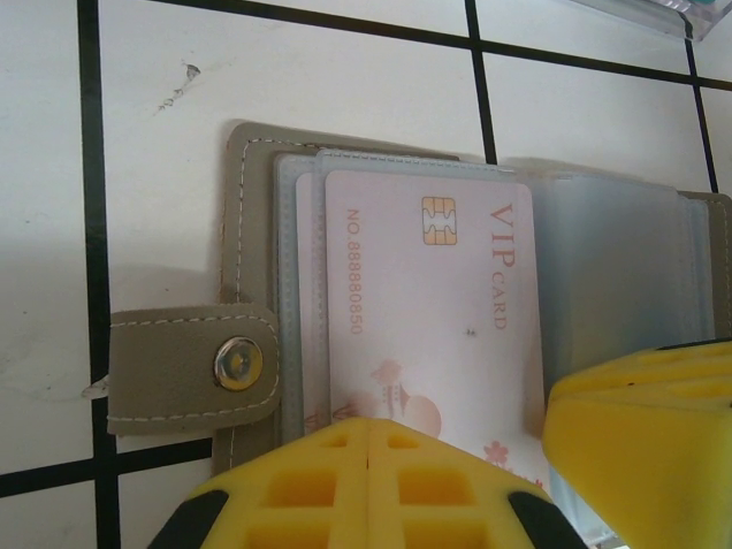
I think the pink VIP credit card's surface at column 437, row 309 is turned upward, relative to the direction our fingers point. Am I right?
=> yes
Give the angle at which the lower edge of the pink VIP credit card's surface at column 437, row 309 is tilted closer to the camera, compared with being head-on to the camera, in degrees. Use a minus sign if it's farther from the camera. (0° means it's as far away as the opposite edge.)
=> 5
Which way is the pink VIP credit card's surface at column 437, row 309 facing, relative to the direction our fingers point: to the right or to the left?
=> right
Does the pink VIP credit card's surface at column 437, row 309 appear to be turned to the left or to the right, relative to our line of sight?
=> right
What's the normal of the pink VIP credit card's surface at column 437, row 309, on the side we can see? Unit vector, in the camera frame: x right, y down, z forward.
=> x=0.35, y=-0.15, z=-0.93
